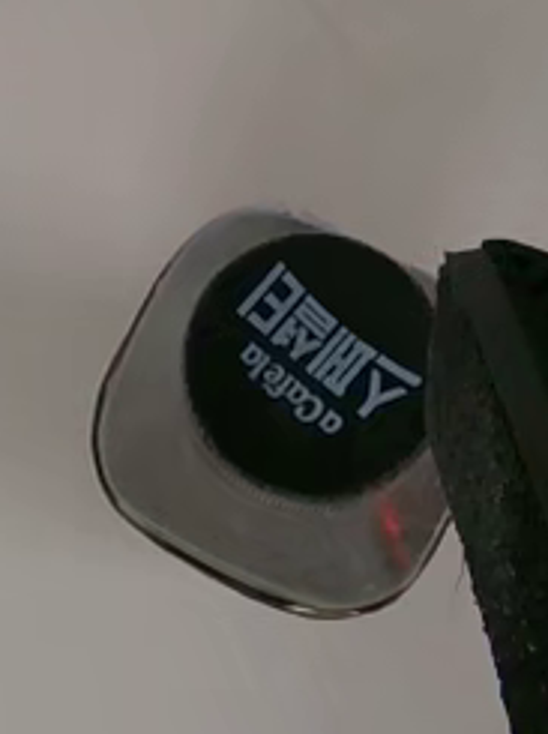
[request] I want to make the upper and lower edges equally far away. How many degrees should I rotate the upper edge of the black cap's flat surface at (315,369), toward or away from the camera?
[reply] Turn it toward the camera by 6°.
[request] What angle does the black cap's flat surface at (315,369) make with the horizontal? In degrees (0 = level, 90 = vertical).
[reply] 2°.
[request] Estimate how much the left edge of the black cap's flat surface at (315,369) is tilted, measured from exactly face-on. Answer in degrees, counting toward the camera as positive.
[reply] 7
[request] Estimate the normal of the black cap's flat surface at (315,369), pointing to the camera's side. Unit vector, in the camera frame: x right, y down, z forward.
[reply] x=0.09, y=-0.10, z=-0.99
